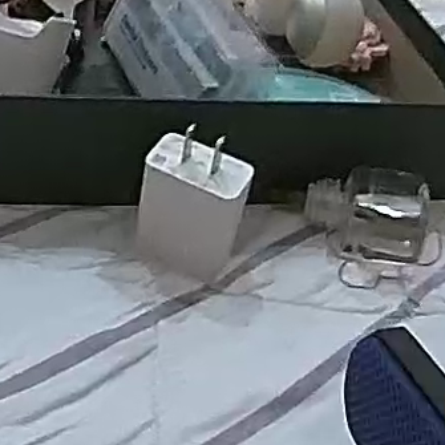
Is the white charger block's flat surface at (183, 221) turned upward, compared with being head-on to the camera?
no

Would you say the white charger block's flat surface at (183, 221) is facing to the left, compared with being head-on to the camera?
yes

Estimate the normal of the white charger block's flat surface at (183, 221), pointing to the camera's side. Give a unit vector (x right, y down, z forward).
(-0.39, 0.59, -0.71)

